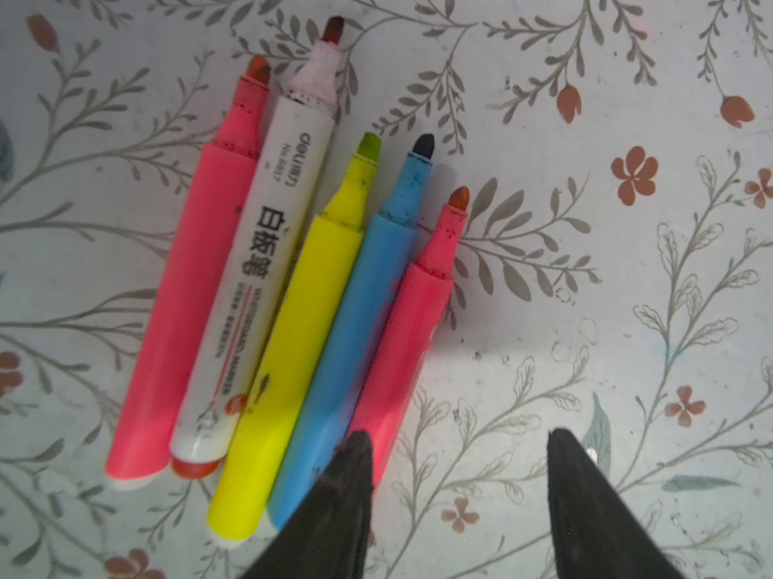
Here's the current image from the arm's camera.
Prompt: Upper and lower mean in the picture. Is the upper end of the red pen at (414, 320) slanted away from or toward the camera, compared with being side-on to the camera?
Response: Toward the camera.

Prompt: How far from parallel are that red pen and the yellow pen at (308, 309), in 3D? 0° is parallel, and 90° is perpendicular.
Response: 4°.

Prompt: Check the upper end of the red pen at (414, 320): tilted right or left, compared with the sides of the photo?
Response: Right.

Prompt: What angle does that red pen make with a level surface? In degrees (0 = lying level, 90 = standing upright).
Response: 6°.

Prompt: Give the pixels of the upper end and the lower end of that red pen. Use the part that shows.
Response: (464, 186) and (355, 479)

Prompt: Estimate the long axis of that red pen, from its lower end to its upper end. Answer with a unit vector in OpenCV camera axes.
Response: x=0.35, y=-0.92, z=-0.17

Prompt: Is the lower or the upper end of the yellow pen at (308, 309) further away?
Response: The lower end.

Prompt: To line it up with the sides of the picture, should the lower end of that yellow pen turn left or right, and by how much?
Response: Turn it 20° right.

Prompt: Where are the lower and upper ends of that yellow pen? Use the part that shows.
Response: (221, 541) and (373, 134)

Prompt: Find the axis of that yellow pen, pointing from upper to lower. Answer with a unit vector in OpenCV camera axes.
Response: x=-0.35, y=0.91, z=0.24

